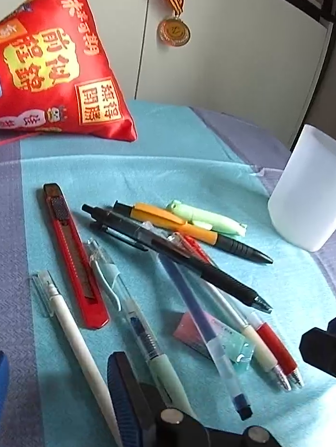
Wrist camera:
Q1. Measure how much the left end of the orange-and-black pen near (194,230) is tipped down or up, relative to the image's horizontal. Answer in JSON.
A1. {"direction": "up", "degrees": 21}

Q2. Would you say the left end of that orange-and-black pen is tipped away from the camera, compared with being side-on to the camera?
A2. No

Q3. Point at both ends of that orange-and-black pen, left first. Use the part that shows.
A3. (114,202) and (272,264)

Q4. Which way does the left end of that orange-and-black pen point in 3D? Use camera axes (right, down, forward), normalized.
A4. (-0.94, -0.32, -0.11)

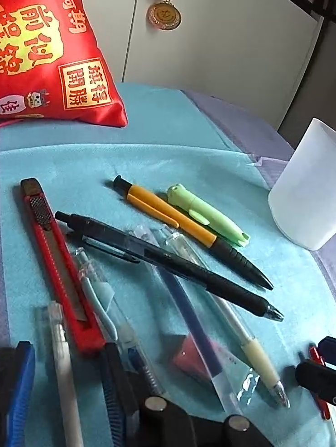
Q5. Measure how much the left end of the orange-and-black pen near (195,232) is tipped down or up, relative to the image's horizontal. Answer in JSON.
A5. {"direction": "up", "degrees": 34}

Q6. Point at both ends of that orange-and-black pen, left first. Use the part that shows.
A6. (113,181) and (271,289)

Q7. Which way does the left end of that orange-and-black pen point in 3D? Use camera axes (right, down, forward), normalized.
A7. (-0.84, -0.53, 0.09)

